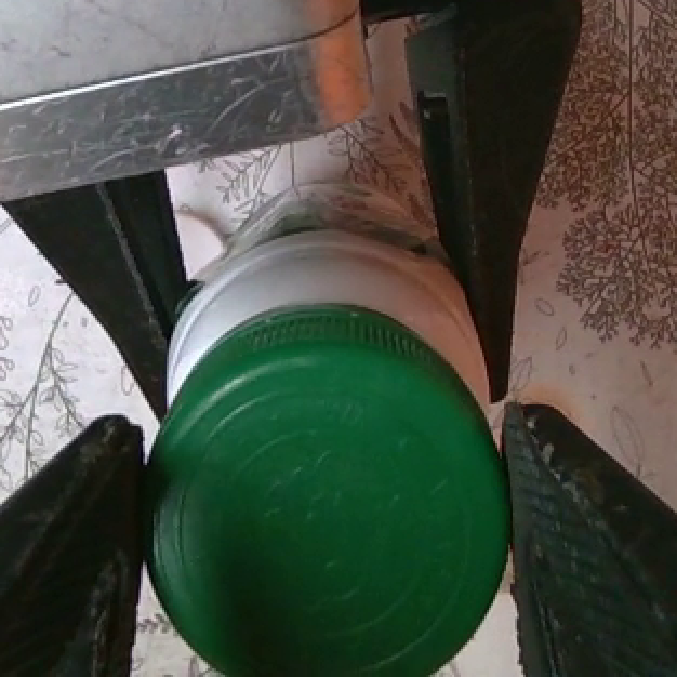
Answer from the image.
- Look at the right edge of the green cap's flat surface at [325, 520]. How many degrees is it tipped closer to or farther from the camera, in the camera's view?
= 1 degree farther from the camera
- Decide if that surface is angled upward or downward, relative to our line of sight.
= downward
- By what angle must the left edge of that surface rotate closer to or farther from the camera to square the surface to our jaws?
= 0 degrees
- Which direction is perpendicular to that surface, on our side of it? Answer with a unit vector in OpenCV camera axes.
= [0.02, 0.24, -0.97]
